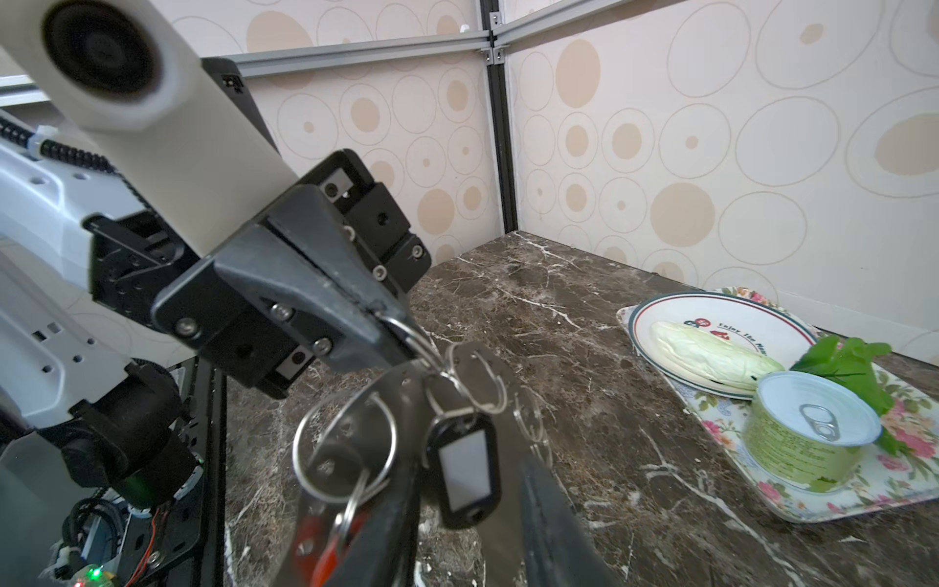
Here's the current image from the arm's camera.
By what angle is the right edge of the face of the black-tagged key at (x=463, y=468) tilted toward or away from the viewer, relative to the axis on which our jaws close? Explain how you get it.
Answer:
Normal (right, down, forward): (0.41, 0.25, -0.88)
Line between the fingertips: (1.00, 0.00, 0.01)
Result: 23 degrees away
